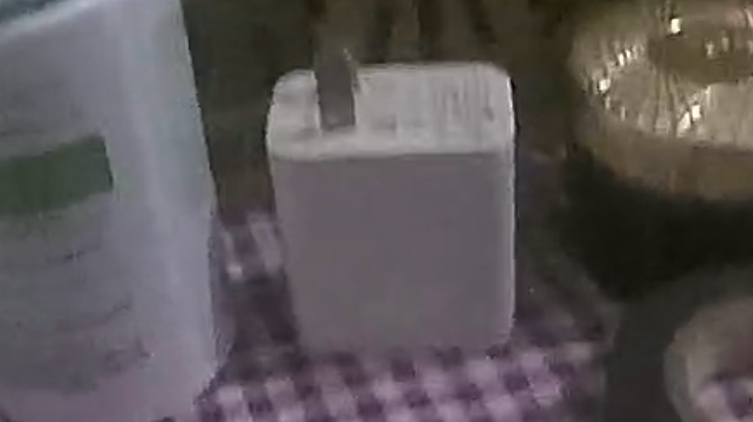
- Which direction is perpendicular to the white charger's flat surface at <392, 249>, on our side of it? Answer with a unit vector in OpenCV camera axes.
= x=0.01, y=0.57, z=-0.82
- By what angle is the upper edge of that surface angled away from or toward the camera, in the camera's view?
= toward the camera by 37°
